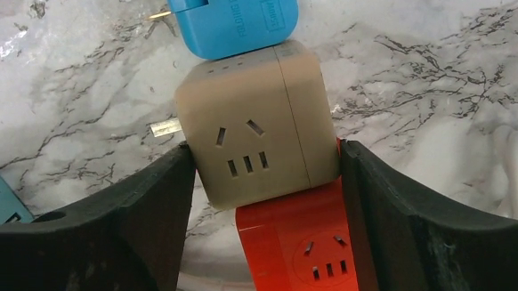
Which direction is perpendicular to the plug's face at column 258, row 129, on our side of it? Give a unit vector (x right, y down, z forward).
[0.02, 0.36, -0.93]
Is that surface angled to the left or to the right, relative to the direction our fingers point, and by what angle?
right by 7 degrees
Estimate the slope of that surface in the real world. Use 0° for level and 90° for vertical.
3 degrees
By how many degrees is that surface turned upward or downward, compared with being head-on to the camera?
down by 19 degrees
